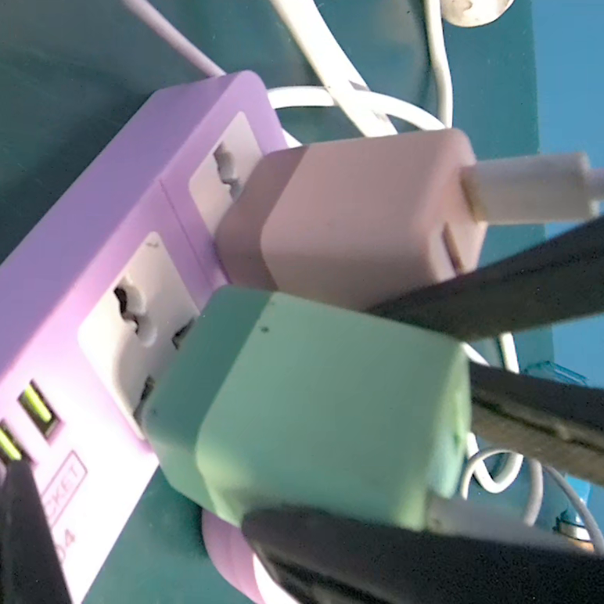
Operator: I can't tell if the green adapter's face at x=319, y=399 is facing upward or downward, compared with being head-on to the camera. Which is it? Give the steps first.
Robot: Normal (right, down, forward): [-0.05, -0.58, -0.81]
Result: upward
